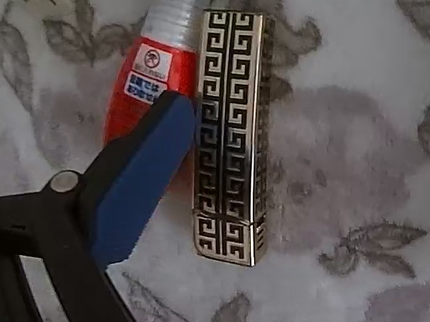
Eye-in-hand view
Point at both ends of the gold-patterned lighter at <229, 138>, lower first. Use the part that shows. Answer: <231, 265> and <236, 10>
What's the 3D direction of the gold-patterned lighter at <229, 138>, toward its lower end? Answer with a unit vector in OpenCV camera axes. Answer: (-0.04, 0.98, 0.19)
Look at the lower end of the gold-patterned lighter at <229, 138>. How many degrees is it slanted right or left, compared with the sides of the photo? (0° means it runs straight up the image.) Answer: left by 1°
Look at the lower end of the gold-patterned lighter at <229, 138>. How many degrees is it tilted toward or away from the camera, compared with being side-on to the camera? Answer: away from the camera by 9°
